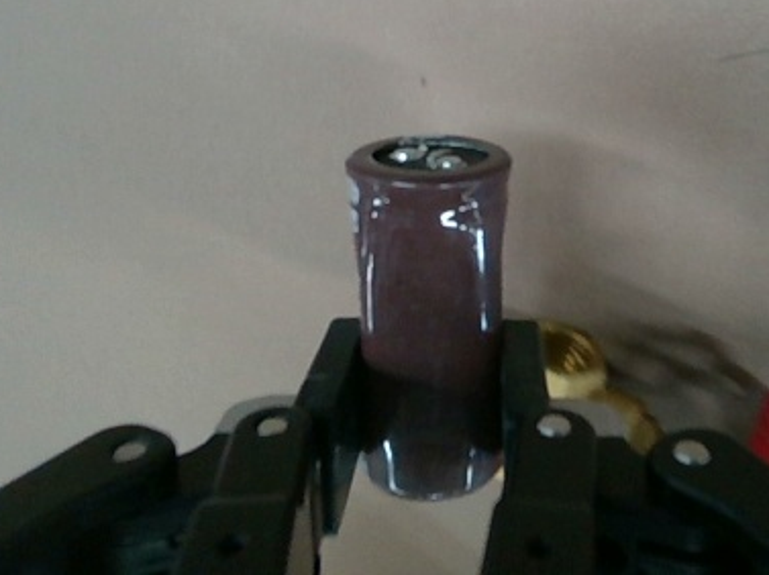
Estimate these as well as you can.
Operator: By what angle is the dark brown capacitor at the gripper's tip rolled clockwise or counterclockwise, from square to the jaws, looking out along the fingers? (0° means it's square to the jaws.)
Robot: CW by 2°
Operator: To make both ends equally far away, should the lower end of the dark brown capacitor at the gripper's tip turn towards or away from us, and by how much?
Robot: turn it towards us by 27°
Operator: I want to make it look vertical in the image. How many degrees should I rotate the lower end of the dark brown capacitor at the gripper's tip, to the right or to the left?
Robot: 0°
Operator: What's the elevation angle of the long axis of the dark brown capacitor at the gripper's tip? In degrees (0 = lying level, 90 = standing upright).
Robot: 1°
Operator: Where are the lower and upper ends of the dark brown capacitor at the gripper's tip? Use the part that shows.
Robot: column 431, row 498 and column 432, row 137
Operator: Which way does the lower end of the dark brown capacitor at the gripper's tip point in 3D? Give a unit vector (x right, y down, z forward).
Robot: x=0.02, y=0.91, z=0.41
